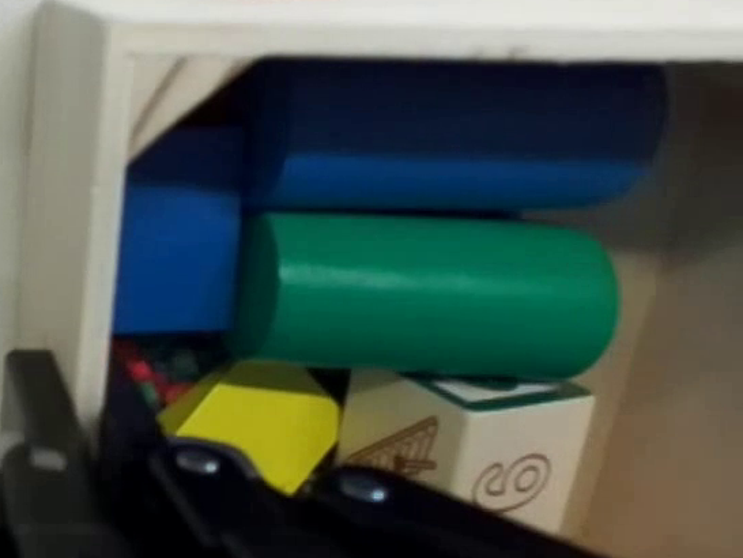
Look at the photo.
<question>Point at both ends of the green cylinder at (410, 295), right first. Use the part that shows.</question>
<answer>(618, 309) and (234, 283)</answer>
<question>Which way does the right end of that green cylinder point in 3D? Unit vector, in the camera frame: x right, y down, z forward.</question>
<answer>x=0.90, y=0.08, z=0.43</answer>
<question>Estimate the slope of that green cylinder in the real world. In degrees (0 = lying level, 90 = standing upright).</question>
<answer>1 deg</answer>
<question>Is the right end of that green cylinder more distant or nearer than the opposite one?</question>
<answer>More distant</answer>
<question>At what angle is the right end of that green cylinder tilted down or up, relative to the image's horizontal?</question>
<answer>4 deg down</answer>
